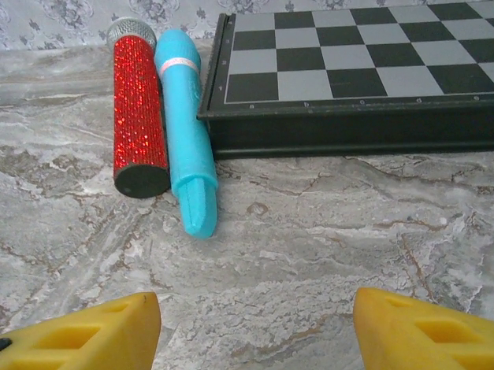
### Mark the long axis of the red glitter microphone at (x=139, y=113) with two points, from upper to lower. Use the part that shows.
(x=131, y=18) and (x=145, y=197)

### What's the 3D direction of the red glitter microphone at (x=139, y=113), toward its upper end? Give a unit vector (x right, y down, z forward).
(-0.25, -0.77, 0.59)

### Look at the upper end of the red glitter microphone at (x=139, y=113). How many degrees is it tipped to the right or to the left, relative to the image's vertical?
left by 4 degrees

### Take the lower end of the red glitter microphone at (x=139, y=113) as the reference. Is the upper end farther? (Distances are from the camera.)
yes

